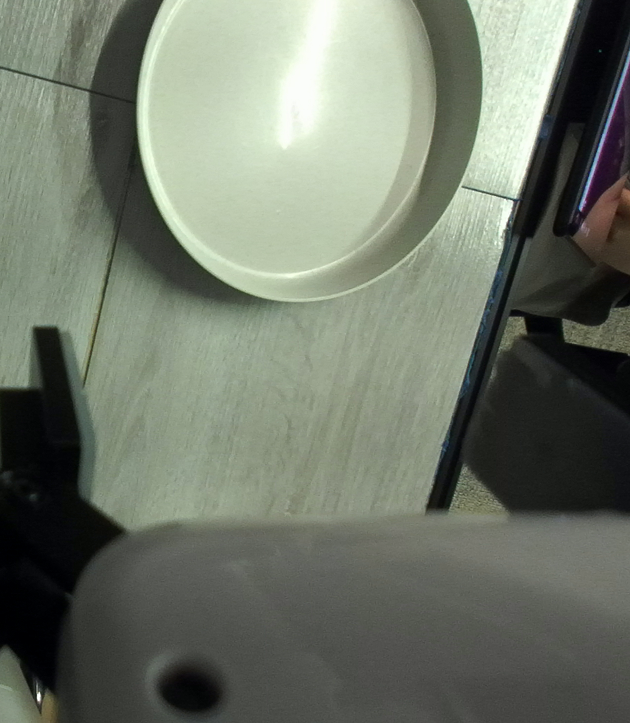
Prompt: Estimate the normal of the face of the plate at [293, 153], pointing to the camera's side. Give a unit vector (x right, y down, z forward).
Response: [0.59, 0.19, -0.78]

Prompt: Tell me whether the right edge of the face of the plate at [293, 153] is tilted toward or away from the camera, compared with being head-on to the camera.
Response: away

